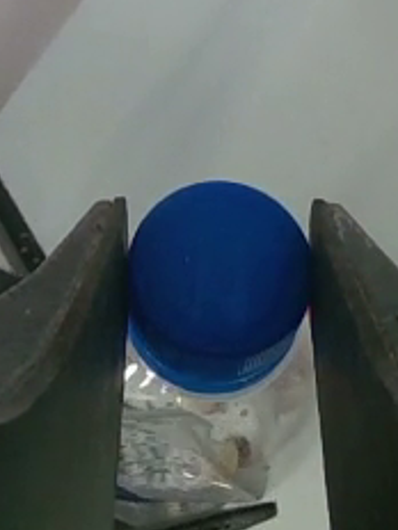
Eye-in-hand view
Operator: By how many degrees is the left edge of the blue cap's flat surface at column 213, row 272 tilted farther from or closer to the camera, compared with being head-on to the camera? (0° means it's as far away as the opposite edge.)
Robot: 6 degrees closer
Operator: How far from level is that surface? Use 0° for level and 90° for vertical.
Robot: 45 degrees
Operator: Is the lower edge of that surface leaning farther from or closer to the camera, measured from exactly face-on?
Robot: Closer
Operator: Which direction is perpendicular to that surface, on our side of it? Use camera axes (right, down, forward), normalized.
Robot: (0.08, -0.23, -0.97)
